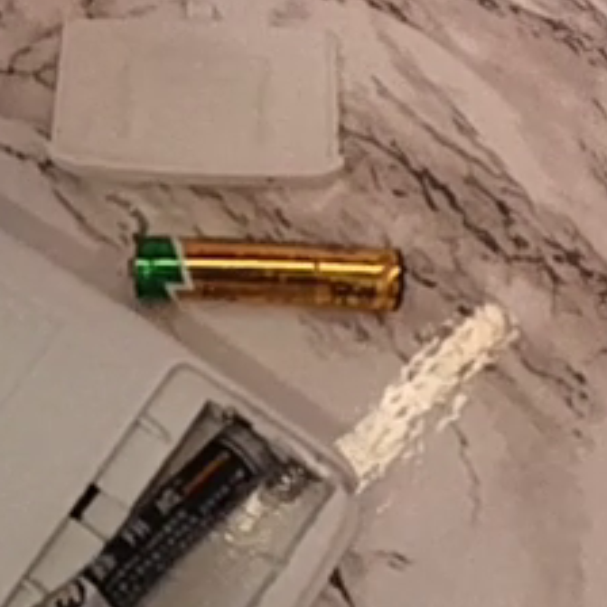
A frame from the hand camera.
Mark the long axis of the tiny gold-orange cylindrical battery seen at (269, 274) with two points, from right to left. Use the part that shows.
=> (403, 286) and (134, 265)
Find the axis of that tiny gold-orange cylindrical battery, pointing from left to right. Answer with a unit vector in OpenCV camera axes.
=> (0.99, 0.07, 0.14)
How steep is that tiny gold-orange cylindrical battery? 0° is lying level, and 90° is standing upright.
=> 2°
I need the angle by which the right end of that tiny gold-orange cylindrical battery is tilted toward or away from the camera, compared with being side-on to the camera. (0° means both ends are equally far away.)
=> away from the camera by 6°
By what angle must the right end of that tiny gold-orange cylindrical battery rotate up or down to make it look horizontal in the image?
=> turn it up by 5°
